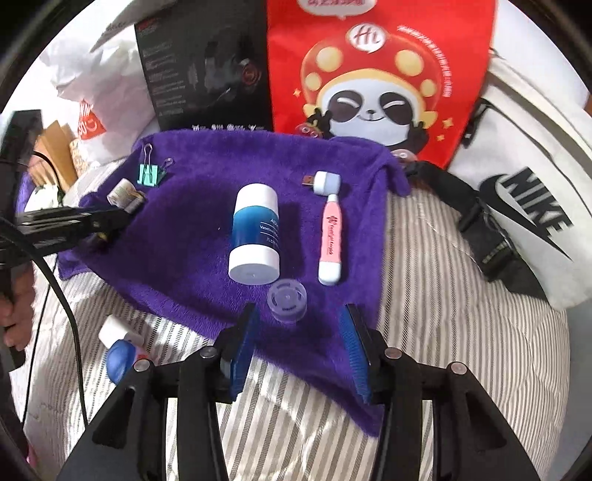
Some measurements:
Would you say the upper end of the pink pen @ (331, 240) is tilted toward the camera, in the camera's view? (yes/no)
no

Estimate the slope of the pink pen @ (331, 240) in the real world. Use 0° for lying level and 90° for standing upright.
0 degrees

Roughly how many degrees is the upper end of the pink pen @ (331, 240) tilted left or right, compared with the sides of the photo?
right by 3 degrees

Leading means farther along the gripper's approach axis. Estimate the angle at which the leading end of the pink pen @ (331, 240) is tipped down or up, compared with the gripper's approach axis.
up by 43 degrees

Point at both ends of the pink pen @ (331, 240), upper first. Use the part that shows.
(333, 194) and (328, 285)

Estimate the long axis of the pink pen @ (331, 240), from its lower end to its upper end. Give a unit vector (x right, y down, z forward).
x=0.14, y=-0.81, z=0.57

